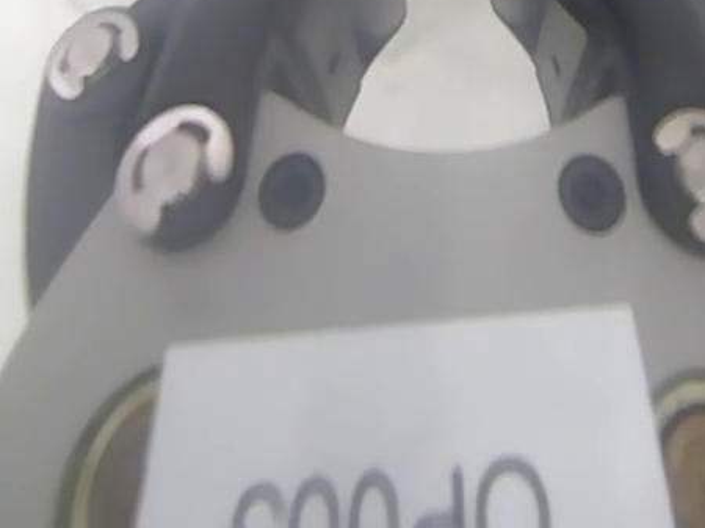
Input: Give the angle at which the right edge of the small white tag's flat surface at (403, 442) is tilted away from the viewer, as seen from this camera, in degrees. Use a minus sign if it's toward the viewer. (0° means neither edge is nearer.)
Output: -3
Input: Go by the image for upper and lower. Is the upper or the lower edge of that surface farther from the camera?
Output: upper
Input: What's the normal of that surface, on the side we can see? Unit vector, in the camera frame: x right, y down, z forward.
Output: x=-0.10, y=-0.42, z=-0.90
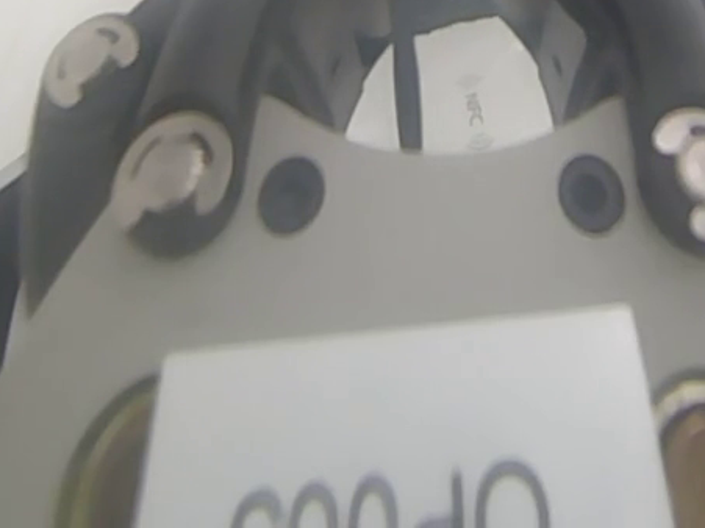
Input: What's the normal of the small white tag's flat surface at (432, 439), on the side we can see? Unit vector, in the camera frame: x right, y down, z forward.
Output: x=-0.12, y=-0.25, z=-0.96
